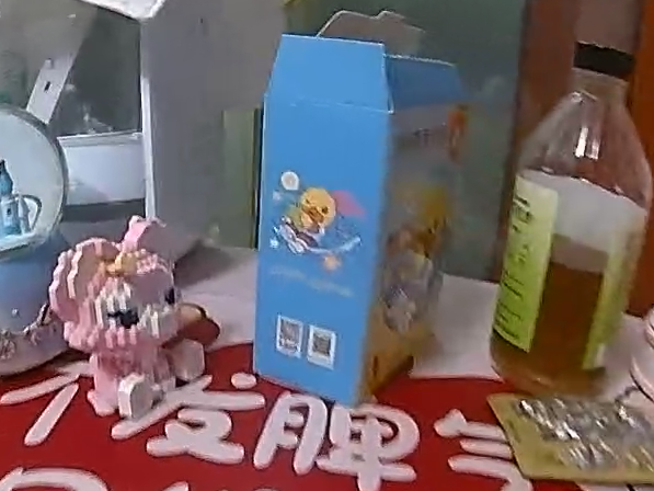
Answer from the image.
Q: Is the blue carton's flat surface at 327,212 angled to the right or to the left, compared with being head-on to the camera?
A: to the left
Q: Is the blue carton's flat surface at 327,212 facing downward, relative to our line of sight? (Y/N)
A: Y
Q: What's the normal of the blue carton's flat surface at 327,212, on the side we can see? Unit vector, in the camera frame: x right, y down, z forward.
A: x=-0.46, y=0.24, z=-0.85
